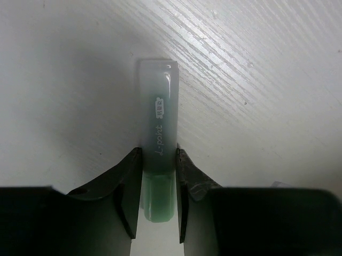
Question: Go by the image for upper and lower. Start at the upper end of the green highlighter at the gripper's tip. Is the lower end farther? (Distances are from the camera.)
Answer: Yes.

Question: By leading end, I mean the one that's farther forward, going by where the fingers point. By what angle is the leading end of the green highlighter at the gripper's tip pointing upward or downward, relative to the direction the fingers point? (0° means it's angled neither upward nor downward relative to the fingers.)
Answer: Upward by 58°.

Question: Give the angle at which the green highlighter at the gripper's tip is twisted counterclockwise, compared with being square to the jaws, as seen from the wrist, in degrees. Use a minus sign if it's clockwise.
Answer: -2

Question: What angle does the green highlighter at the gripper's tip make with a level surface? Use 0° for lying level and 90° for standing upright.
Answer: 3°.

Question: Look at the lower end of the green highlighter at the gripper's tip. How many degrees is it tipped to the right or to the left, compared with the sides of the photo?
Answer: To the left by 1°.

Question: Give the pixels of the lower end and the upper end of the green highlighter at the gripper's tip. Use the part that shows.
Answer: (158,222) and (160,60)

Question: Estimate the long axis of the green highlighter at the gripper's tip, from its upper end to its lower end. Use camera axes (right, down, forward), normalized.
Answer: x=-0.03, y=0.95, z=0.31

